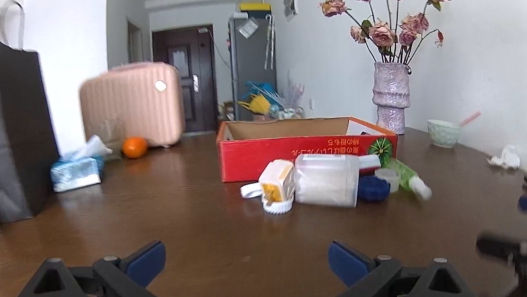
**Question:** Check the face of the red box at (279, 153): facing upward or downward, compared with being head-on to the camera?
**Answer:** Down

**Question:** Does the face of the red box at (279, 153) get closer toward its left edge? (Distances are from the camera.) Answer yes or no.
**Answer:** Yes

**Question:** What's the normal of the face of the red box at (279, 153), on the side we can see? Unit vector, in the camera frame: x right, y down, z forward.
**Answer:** [0.12, 0.26, -0.96]

